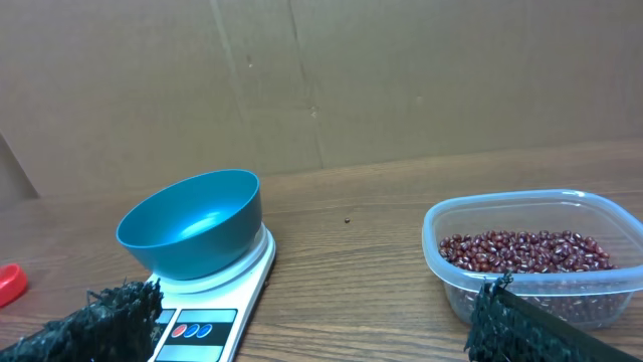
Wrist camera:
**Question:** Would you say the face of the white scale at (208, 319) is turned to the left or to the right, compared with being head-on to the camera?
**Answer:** Left

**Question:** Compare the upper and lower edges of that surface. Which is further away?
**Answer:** The upper edge

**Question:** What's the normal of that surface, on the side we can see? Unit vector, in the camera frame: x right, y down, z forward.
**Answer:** x=-0.20, y=-0.84, z=-0.51

